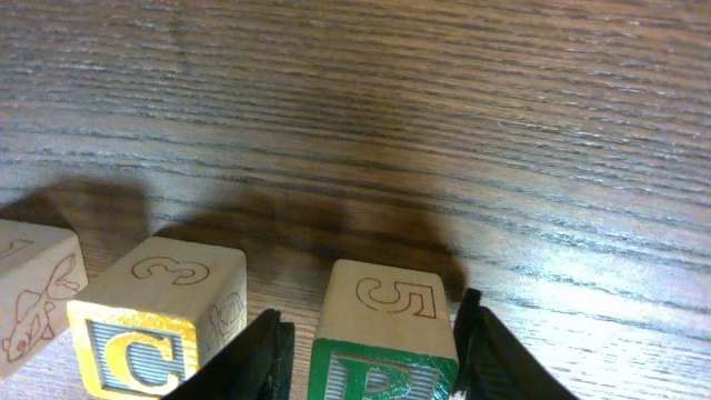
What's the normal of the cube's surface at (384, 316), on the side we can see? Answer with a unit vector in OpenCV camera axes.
(0.14, -0.89, -0.43)
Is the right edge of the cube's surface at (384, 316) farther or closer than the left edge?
farther
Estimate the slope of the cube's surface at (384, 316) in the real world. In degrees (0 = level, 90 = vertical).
86 degrees
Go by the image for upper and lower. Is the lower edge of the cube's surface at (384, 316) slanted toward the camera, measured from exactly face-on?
yes
